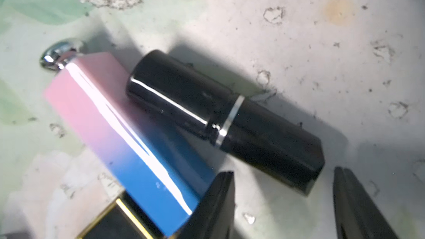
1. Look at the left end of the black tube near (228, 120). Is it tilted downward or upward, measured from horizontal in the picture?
upward
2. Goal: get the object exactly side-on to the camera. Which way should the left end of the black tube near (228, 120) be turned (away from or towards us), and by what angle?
turn it towards us by 2 degrees
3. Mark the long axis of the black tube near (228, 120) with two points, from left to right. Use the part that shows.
(135, 66) and (320, 173)
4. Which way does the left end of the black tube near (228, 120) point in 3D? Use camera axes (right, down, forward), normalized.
x=-0.87, y=-0.48, z=0.08
